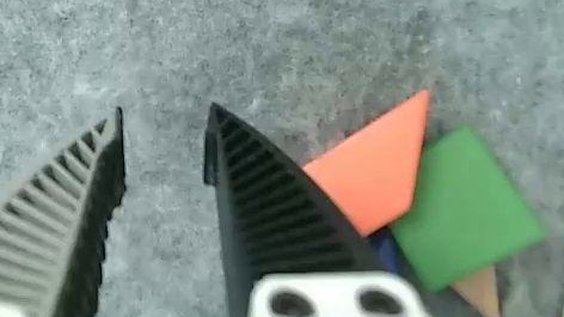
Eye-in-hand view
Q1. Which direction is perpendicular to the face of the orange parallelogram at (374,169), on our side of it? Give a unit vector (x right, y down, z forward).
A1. [-0.24, -0.11, -0.96]

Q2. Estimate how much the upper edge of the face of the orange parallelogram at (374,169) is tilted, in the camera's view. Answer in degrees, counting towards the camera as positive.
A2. -5

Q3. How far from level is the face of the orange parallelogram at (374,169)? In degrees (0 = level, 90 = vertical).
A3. 28 degrees

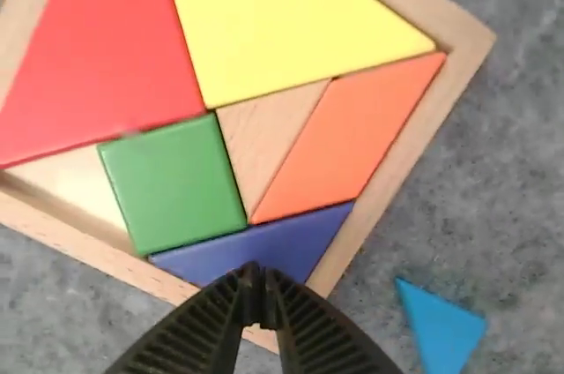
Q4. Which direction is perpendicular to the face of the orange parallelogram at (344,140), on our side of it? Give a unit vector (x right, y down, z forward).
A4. [0.07, 0.17, -0.98]

